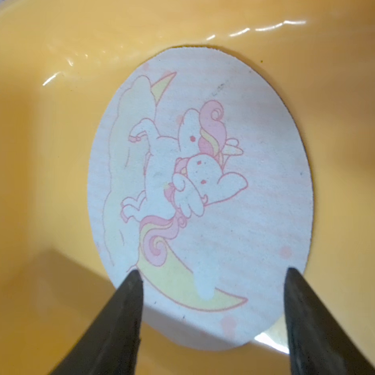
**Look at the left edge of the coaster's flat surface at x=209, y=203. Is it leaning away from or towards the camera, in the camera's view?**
Away

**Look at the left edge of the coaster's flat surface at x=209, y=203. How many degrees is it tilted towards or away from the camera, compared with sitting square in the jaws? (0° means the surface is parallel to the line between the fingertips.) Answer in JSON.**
{"direction": "away", "degrees": 30}

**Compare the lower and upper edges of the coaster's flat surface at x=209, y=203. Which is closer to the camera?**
Upper

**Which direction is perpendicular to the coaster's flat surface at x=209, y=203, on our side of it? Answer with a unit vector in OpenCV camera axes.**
[-0.60, 0.13, -0.79]

